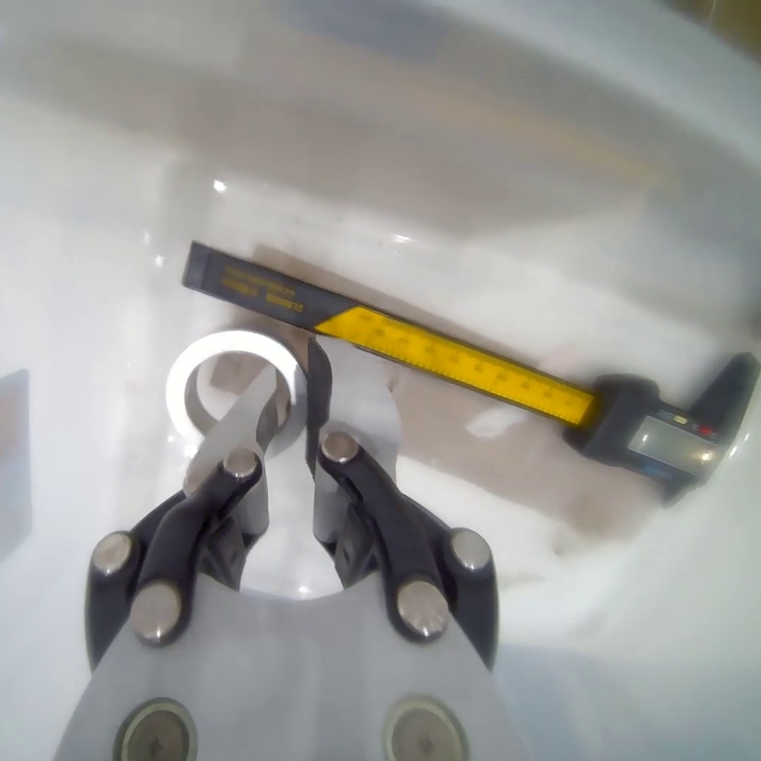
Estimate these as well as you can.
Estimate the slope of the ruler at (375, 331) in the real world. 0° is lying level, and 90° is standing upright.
0°
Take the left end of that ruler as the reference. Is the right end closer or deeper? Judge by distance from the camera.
Deeper
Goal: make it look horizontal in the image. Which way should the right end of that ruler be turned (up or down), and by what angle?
Turn it up by 21°
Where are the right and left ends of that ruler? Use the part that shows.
(591, 413) and (186, 261)
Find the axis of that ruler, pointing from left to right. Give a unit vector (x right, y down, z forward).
(0.90, 0.33, 0.27)
